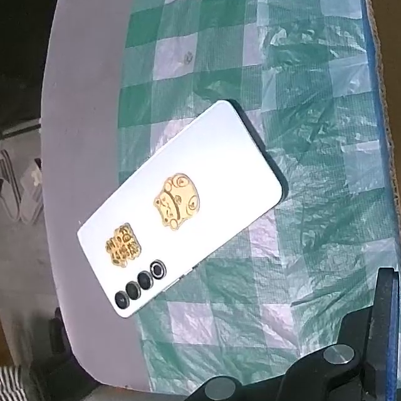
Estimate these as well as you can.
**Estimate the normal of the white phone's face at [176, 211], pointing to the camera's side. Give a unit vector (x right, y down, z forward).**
[-0.44, 0.02, -0.90]

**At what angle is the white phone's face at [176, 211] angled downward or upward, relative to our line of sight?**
3 degrees down.

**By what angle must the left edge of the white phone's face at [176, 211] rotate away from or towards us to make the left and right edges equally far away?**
Turn it 30 degrees towards us.

